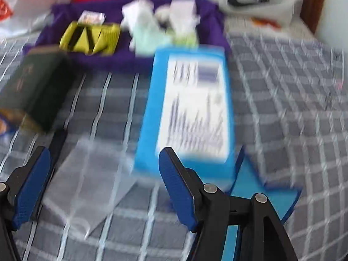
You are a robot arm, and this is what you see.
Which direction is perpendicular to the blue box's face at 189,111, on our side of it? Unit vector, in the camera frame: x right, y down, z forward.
[0.05, -0.43, -0.90]

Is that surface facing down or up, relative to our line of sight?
up

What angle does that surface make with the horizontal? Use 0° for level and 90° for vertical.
2°

